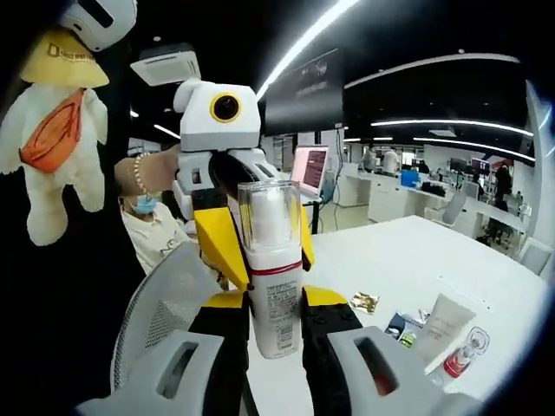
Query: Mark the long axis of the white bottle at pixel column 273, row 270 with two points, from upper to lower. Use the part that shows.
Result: column 267, row 181 and column 279, row 357
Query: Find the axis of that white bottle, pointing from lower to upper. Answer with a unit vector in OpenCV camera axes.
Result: x=-0.05, y=-1.00, z=-0.07
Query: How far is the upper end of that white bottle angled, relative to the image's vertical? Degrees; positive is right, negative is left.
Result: -4
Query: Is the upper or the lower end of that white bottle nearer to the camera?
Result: The upper end.
